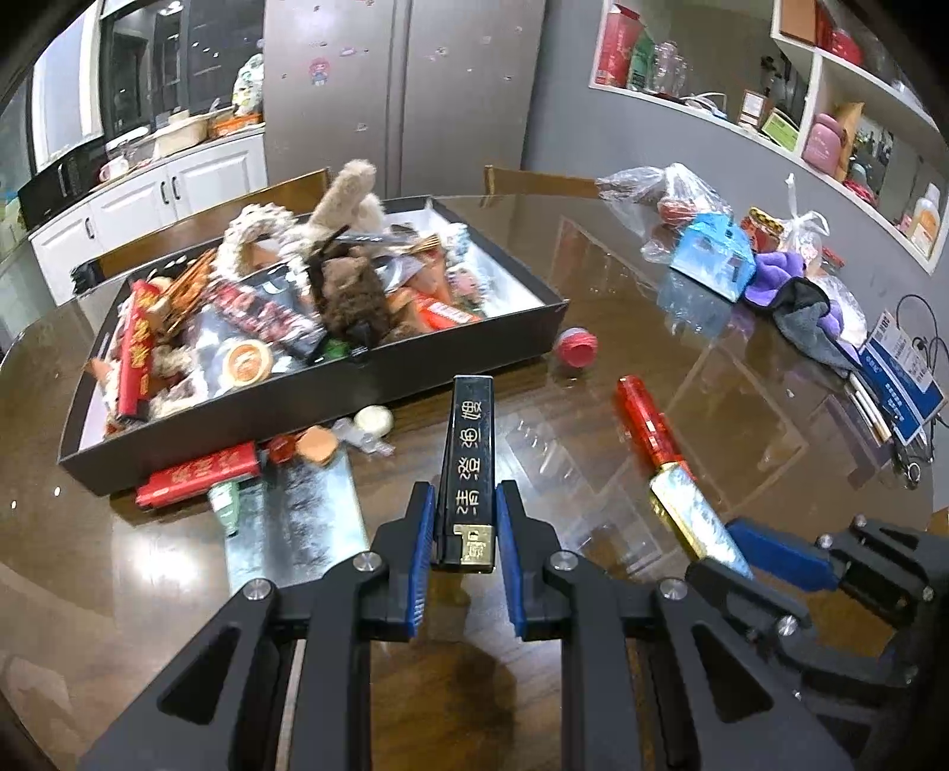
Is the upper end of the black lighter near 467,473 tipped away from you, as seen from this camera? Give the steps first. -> Ends: upper 471,375; lower 463,571
Axis, lower to upper (right, down, forward): x=0.02, y=-0.77, z=0.64
Result: yes
